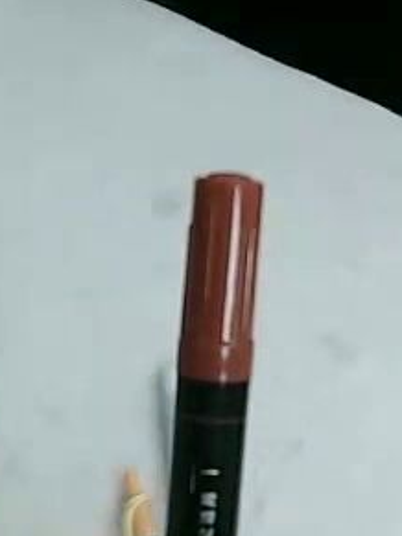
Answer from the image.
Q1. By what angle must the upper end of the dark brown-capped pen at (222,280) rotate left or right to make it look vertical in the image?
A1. Turn it left by 5°

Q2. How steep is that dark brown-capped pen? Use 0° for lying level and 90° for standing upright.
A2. 21°

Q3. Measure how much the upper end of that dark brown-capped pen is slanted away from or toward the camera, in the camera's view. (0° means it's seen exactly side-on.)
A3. Away by 7°

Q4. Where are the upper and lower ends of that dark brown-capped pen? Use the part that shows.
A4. (232,174) and (212,381)

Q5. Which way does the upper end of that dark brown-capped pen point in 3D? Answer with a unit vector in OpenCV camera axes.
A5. [0.10, -0.99, 0.13]

